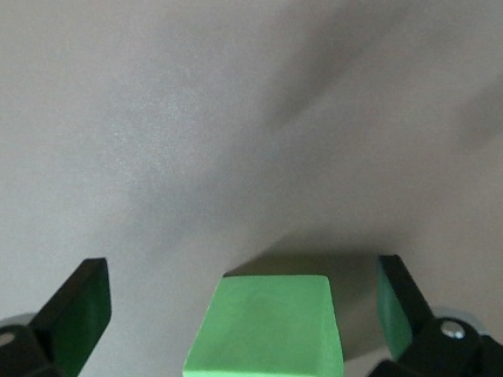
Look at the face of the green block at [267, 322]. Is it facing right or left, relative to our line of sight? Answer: Left
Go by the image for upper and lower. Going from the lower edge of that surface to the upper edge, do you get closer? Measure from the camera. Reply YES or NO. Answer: NO
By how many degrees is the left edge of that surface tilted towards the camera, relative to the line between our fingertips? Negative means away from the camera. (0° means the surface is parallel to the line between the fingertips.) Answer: -10
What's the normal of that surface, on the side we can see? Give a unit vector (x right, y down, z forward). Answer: x=-0.20, y=-0.85, z=-0.49
